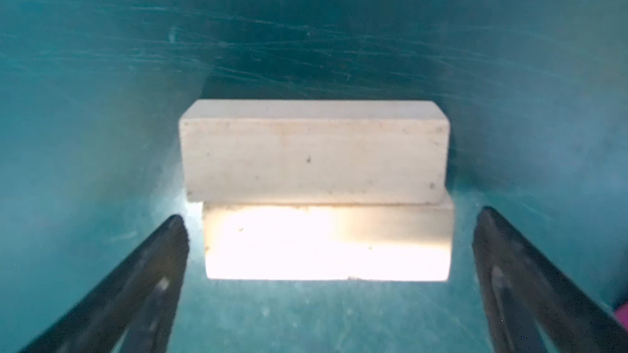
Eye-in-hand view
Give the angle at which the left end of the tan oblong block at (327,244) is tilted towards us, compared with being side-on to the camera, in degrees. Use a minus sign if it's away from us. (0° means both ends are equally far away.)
3
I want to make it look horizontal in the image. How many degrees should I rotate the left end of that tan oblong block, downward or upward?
turn it 2 deg down
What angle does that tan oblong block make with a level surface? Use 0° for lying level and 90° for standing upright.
0 deg
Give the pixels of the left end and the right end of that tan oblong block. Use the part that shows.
(197,238) and (460,250)
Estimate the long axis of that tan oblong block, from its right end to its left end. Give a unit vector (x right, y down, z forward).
[-1.00, -0.05, 0.00]
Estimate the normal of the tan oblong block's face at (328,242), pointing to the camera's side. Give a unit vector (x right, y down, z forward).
[-0.02, 0.54, -0.84]
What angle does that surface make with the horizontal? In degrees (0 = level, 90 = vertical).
1 deg
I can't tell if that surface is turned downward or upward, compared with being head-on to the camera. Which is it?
down
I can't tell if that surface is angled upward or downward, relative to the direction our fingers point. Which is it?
up
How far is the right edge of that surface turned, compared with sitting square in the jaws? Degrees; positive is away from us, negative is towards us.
0
